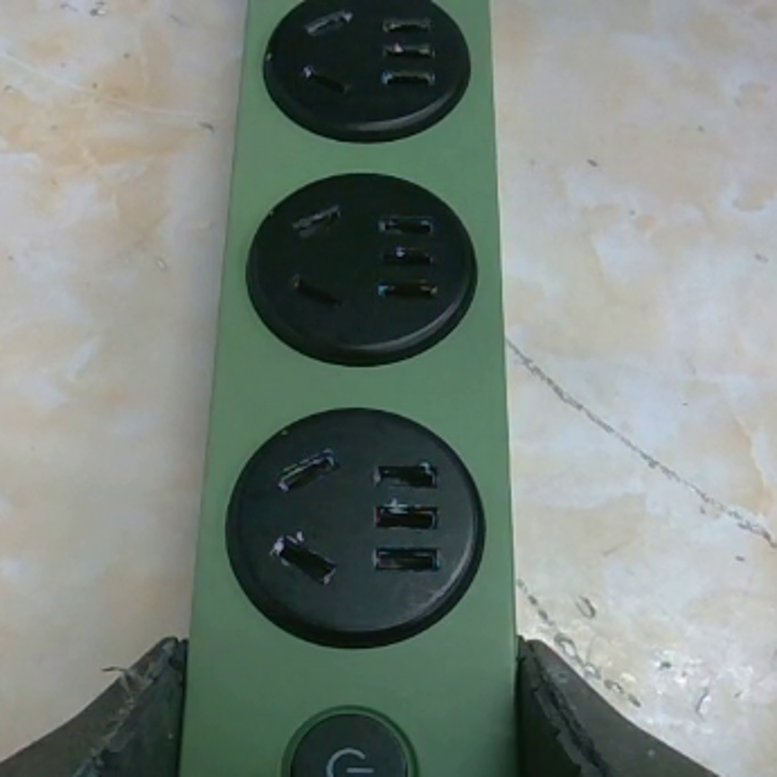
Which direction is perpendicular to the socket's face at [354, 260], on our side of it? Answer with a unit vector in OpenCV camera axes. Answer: [0.02, -0.52, -0.85]
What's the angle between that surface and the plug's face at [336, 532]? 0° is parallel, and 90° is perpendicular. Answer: 1 deg
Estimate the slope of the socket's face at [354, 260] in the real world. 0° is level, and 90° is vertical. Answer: 2 deg
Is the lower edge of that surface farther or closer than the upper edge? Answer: Closer
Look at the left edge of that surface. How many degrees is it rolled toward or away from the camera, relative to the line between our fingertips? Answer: 1 deg away
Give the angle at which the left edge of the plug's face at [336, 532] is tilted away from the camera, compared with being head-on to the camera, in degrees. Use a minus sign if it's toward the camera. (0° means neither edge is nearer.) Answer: 0
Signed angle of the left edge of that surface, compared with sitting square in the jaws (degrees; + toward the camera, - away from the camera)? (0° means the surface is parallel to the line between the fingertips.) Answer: 1
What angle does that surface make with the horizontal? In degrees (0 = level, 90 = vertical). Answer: 1 deg
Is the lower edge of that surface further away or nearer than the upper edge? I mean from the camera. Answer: Nearer
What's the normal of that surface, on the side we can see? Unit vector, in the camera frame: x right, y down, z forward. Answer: [0.04, -0.52, -0.85]
